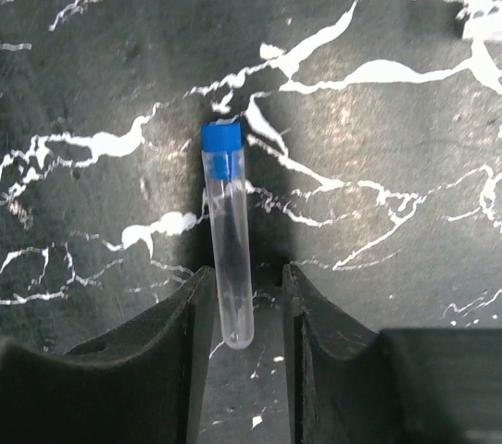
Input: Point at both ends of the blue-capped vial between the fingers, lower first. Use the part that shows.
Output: column 240, row 349 and column 221, row 123
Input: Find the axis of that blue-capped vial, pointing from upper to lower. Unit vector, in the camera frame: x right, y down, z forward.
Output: [0.06, 0.92, 0.38]
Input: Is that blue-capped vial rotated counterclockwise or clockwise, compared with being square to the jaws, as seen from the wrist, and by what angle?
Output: Counterclockwise by 3 deg.
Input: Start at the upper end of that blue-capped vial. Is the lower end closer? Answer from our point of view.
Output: No.
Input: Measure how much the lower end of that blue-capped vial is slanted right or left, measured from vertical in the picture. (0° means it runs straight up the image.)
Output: Right by 5 deg.
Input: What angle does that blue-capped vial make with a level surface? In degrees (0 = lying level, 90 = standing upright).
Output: 3 deg.
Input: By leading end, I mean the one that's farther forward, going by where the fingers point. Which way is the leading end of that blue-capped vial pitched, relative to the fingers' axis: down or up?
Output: Up.
